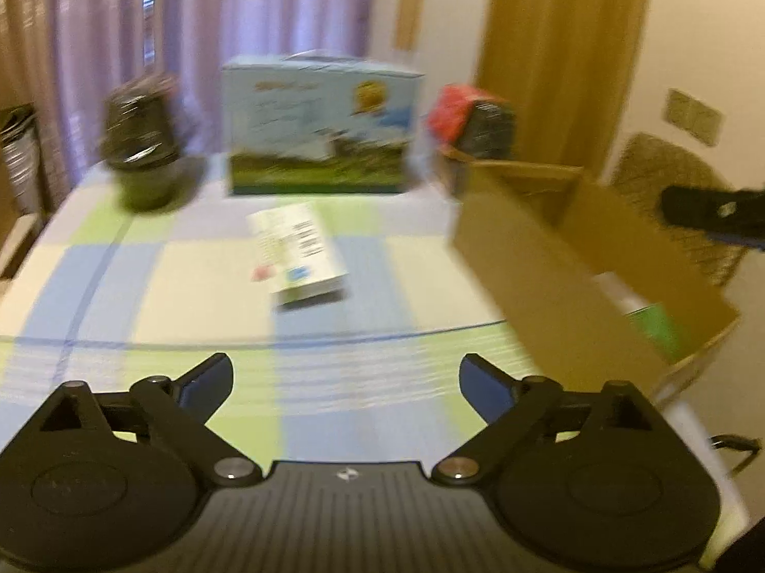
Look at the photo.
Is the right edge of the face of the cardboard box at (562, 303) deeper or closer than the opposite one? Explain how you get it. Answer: Normal (right, down, forward): (-0.94, 0.13, -0.32)
Result: closer
